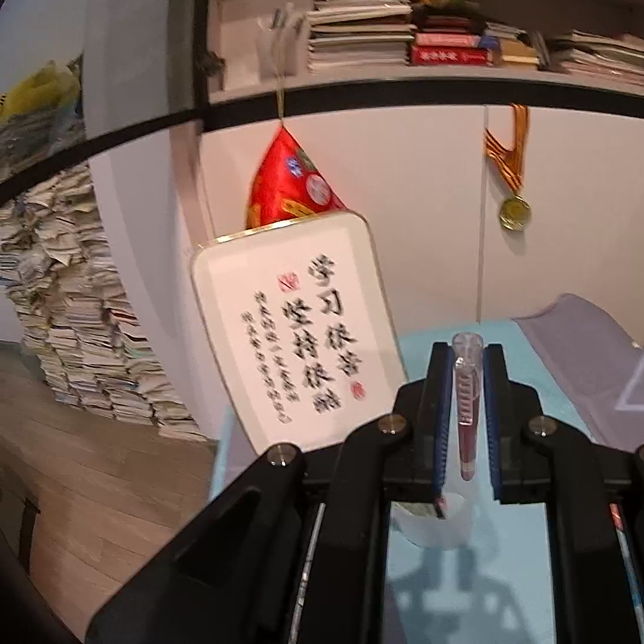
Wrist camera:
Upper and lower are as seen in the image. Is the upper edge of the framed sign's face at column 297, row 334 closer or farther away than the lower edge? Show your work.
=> Normal (right, down, forward): x=0.10, y=0.15, z=-0.98
Result: Closer.
